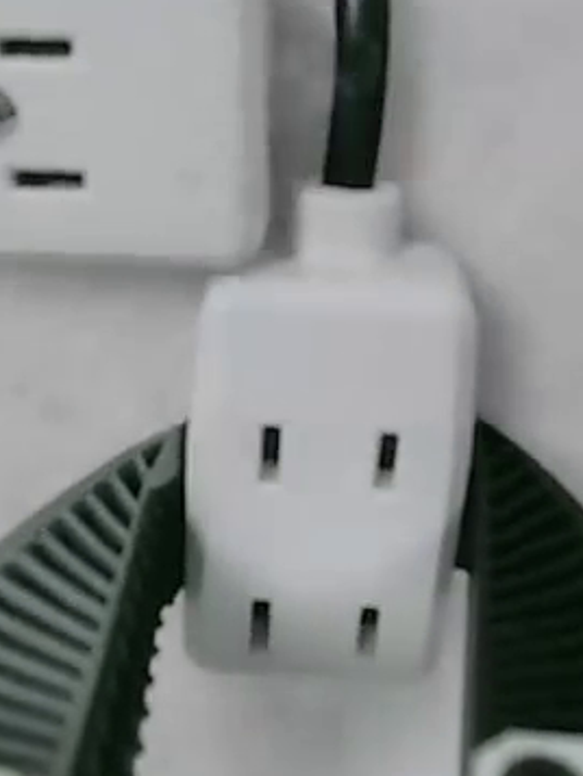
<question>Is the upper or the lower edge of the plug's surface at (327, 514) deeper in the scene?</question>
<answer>Lower</answer>
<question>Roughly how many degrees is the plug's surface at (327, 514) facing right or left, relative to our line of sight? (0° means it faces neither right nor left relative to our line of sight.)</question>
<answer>1 deg left</answer>
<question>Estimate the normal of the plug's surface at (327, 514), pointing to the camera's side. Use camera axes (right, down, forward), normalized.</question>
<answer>(-0.04, 0.36, -0.93)</answer>
